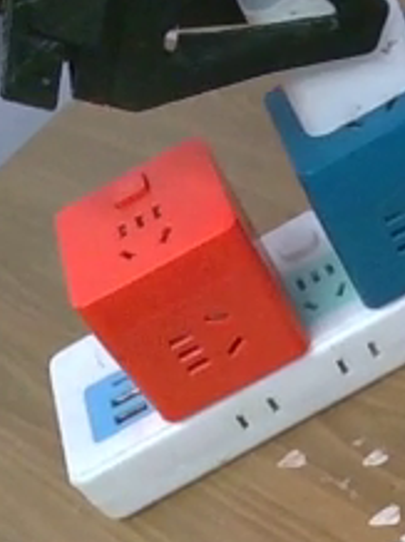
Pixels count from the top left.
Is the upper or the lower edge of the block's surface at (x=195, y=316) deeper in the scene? The lower edge.
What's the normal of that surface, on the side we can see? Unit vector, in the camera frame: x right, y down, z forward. (0.20, 0.51, -0.84)
